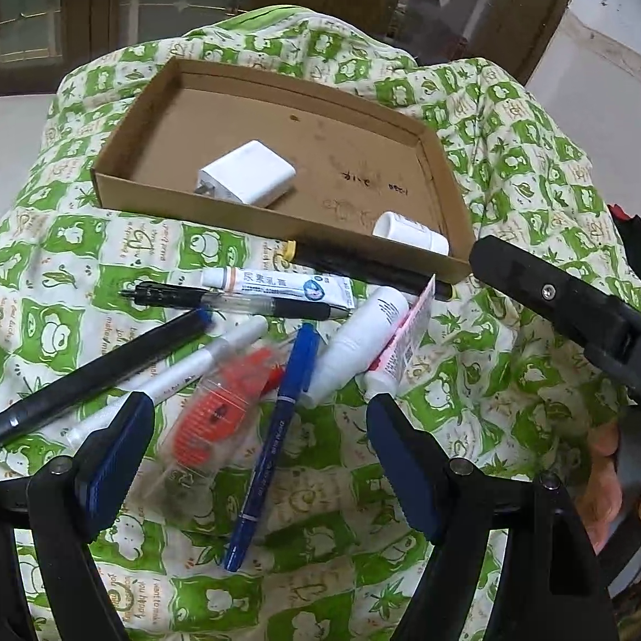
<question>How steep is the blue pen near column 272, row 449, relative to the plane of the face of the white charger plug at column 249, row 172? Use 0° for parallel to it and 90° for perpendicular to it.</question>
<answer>6°</answer>
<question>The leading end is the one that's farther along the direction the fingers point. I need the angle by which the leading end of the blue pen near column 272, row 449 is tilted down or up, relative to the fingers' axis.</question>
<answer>up by 42°</answer>
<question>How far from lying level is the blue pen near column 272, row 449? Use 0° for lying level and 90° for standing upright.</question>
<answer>2°</answer>
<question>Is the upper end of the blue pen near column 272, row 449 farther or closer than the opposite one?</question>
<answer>farther</answer>
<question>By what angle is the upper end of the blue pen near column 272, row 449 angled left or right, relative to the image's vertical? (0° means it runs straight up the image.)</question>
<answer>right by 18°</answer>
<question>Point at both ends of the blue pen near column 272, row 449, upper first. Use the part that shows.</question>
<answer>column 311, row 324 and column 228, row 571</answer>
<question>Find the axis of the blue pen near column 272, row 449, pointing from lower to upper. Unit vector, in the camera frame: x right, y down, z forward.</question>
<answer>x=0.22, y=-0.82, z=0.52</answer>
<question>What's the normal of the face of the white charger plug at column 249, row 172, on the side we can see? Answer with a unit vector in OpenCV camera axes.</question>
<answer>x=0.38, y=-0.33, z=-0.87</answer>
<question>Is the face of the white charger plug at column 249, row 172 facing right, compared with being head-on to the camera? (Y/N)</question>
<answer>Y</answer>
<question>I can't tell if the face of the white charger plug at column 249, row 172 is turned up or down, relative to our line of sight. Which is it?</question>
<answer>up</answer>
